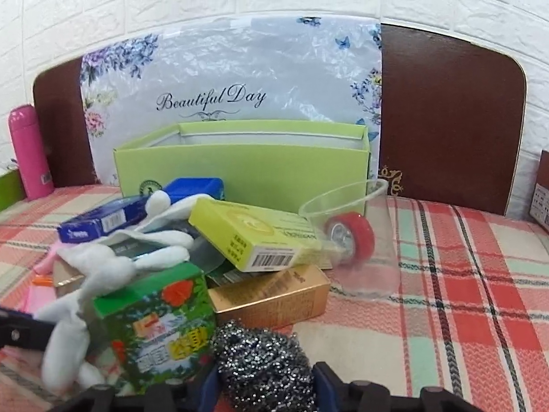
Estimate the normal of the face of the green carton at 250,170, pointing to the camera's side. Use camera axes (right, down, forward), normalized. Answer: [-0.25, 0.39, -0.89]
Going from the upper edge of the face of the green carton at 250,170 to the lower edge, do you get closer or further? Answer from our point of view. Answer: further
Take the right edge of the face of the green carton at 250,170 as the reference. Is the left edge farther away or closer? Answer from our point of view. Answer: farther away
